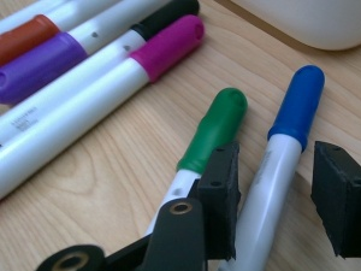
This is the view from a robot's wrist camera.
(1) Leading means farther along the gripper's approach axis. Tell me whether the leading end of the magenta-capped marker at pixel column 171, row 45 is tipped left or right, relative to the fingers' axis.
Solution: right
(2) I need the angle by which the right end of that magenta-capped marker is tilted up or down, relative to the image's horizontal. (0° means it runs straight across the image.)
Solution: up by 38°
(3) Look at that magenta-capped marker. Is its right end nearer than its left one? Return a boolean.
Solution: false
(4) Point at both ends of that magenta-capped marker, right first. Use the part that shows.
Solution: column 202, row 22 and column 140, row 69
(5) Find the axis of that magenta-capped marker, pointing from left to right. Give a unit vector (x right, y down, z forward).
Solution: [0.66, -0.69, 0.28]
